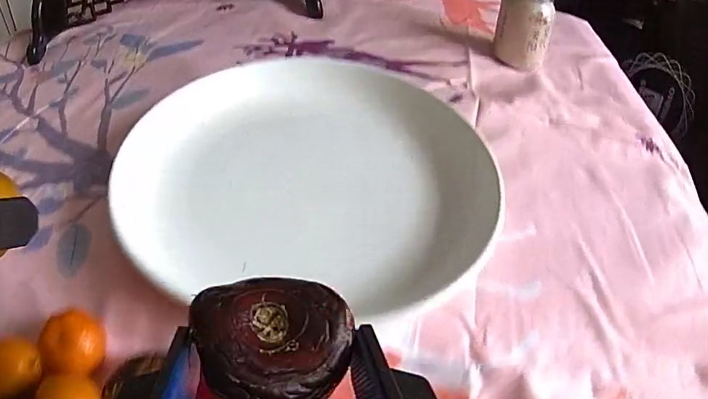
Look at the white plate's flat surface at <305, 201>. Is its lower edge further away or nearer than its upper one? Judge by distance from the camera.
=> Nearer.
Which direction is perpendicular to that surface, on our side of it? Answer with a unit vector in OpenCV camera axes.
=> x=0.09, y=-0.69, z=-0.71
